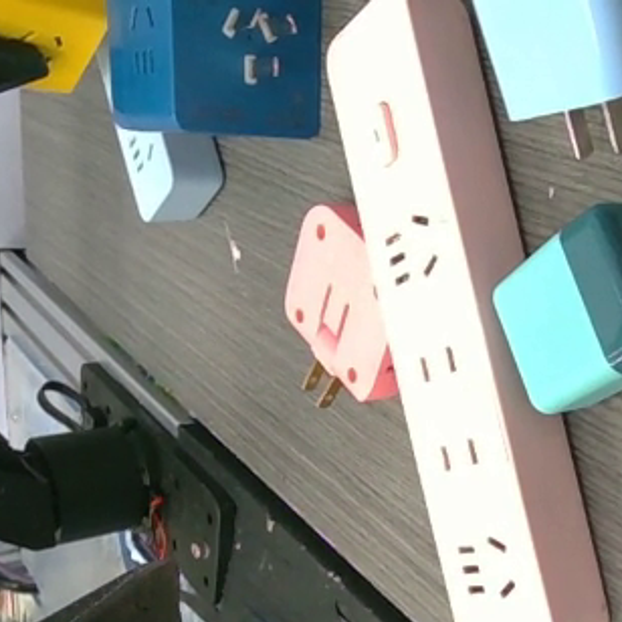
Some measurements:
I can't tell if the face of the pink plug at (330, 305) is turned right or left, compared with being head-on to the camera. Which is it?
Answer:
left
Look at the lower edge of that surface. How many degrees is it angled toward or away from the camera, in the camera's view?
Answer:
7° away from the camera
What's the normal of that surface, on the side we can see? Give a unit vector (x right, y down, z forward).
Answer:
x=-0.85, y=0.08, z=-0.53
